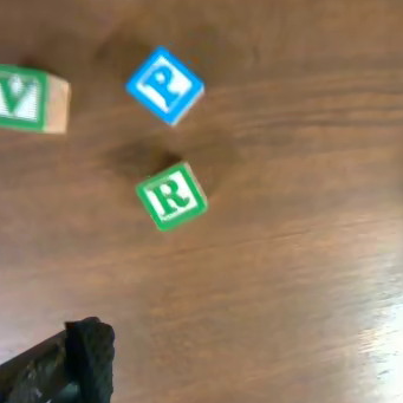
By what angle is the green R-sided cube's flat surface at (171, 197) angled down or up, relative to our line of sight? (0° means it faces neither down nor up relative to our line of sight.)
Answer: 10 deg down.
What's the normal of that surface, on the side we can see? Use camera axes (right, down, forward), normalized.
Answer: [-0.01, 0.19, -0.98]
